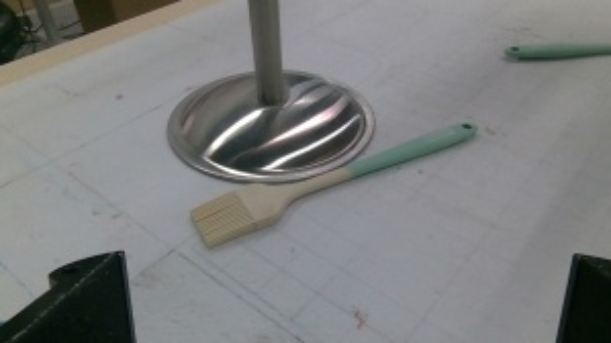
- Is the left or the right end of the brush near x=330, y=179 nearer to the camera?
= Left.
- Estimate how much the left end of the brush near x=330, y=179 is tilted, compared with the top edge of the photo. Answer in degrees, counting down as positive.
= 20
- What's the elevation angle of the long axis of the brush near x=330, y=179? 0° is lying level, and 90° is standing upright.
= 0°.
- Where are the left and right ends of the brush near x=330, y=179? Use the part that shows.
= x=195, y=227 and x=475, y=127
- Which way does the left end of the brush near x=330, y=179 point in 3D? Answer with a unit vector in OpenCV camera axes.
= (-0.88, 0.30, -0.38)
